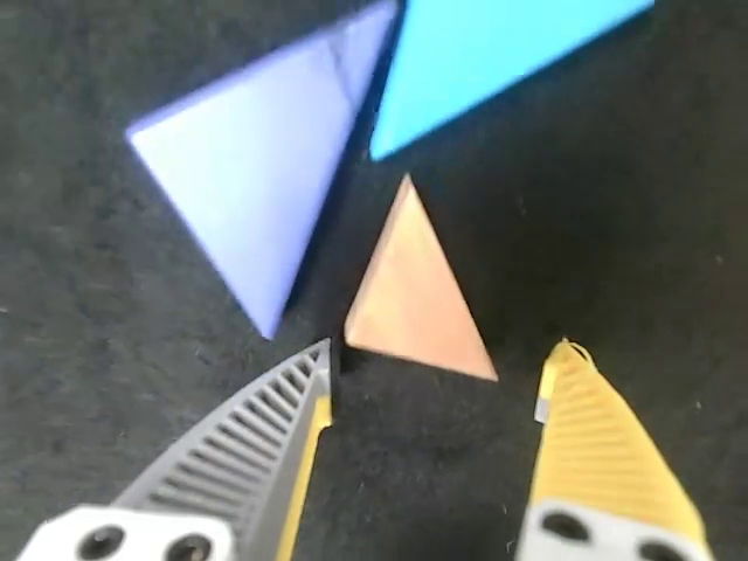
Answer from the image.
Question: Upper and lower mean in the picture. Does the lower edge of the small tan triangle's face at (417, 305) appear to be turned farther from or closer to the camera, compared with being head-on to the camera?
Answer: Farther from the camera.

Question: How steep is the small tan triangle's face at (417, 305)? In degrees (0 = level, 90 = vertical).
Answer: 3 degrees.

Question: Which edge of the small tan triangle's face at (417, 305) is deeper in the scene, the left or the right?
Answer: The right edge.

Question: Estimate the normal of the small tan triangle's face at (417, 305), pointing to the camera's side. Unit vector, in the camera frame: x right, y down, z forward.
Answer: (0.07, 0.50, -0.86)

